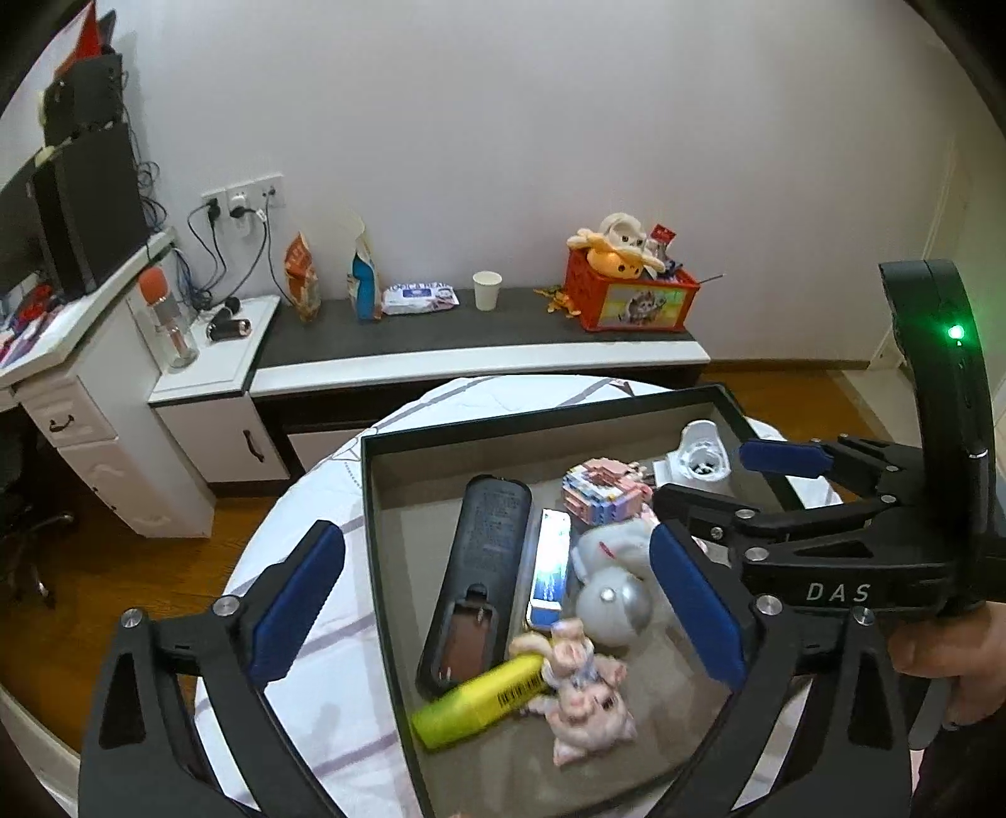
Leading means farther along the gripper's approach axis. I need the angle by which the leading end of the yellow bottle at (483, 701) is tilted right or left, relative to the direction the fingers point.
57° right

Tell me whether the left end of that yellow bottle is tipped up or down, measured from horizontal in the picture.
down

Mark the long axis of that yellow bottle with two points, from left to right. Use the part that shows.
(417, 736) and (545, 661)

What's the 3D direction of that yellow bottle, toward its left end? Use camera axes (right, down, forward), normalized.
x=-0.81, y=0.31, z=-0.50

